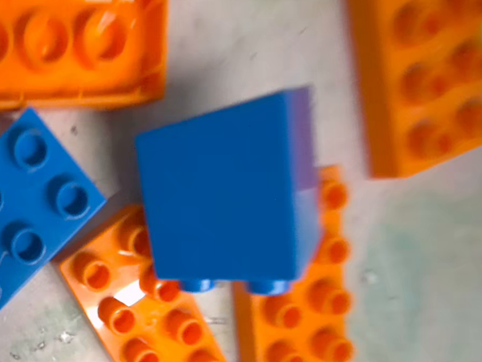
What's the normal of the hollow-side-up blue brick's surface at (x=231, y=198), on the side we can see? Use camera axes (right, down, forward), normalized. [-0.28, 0.10, -0.96]
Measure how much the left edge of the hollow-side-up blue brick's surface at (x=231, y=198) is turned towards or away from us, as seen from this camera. 17° away
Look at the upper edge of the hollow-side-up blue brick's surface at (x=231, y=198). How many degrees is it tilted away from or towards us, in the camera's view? 8° towards
